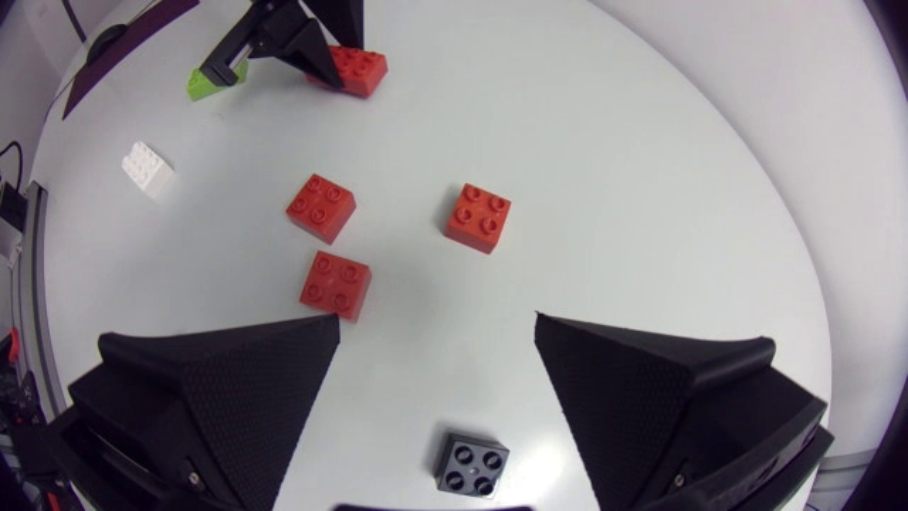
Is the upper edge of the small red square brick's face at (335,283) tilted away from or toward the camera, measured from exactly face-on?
away
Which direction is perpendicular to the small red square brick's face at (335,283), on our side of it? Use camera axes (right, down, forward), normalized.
(0.14, -0.32, -0.94)
